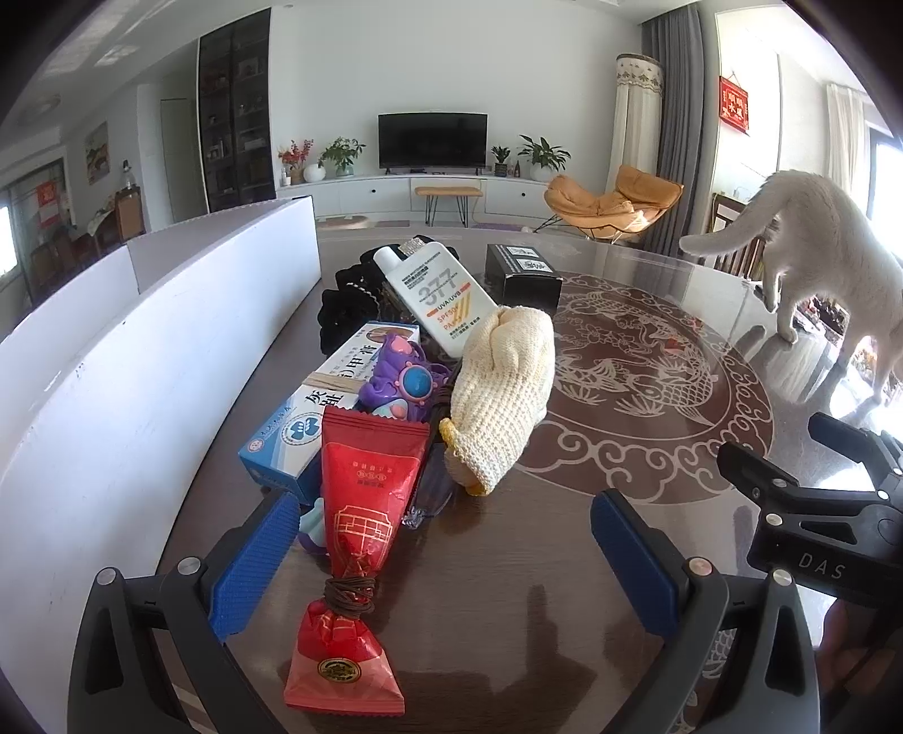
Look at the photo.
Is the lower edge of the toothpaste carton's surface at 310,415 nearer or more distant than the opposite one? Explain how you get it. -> Normal (right, down, forward): x=-0.03, y=-0.82, z=-0.57
Result: Nearer.
